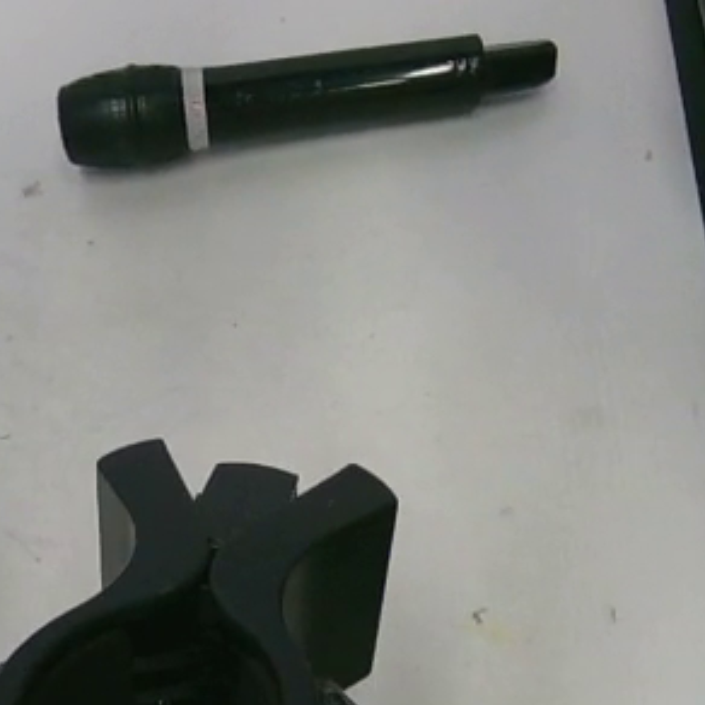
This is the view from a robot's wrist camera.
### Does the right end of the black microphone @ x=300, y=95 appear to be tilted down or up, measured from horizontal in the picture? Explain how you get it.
Ends: right x=556, y=60; left x=61, y=130
Result: up

